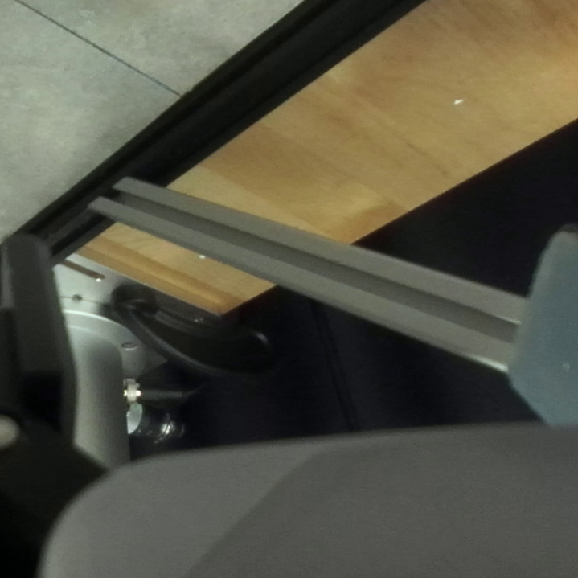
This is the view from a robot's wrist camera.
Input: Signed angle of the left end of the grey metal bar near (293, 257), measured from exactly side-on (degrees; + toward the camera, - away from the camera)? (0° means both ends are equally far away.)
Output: -42
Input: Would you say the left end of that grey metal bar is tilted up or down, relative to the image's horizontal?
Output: up
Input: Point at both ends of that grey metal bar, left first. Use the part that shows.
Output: (98, 188) and (520, 338)
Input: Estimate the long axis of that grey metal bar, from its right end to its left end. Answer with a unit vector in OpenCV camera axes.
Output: x=-0.72, y=-0.30, z=0.63
